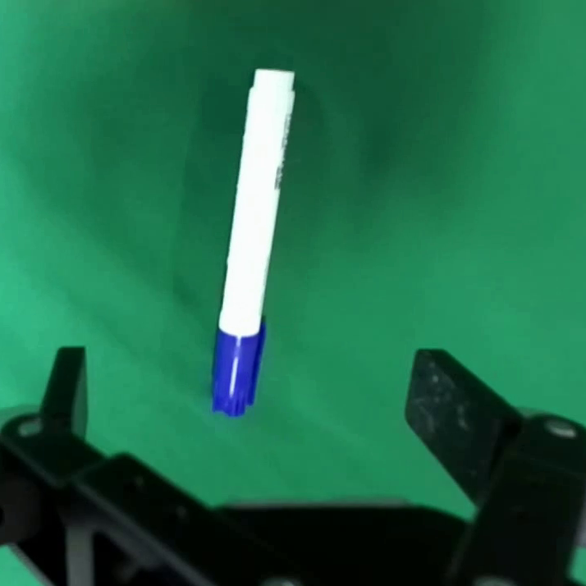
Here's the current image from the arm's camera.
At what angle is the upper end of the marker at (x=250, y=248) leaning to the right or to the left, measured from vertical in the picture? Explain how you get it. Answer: Ends: upper (x=271, y=70); lower (x=229, y=416)
Result: right by 7°
